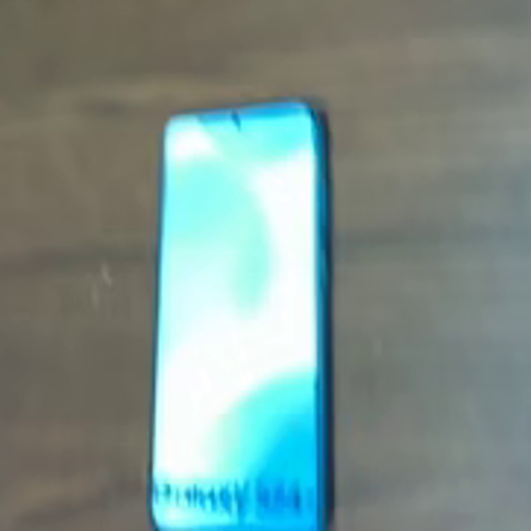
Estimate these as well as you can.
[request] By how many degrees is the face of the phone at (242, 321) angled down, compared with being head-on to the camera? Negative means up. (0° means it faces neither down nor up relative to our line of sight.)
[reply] -1
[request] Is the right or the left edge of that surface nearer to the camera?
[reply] right
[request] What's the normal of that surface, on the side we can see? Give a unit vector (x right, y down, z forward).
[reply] x=-0.49, y=-0.07, z=-0.87
